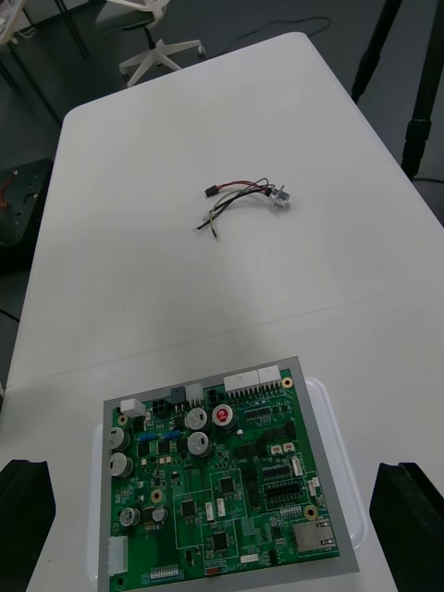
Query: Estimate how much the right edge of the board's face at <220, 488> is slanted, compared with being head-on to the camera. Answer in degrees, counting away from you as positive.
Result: -14
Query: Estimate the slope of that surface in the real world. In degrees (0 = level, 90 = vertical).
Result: 2°
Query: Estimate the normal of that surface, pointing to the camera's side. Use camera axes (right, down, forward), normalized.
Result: (-0.24, -0.51, -0.82)
